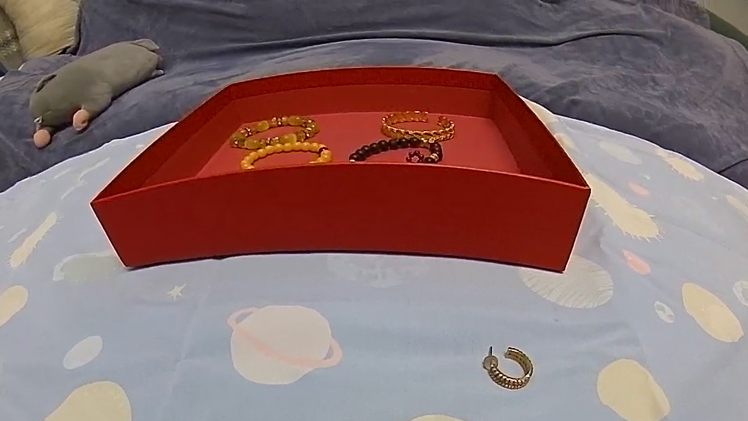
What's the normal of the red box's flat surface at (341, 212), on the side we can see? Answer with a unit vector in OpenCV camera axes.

x=-0.08, y=0.52, z=-0.85

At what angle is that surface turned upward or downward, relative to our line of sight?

32° down

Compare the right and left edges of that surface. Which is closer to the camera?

right

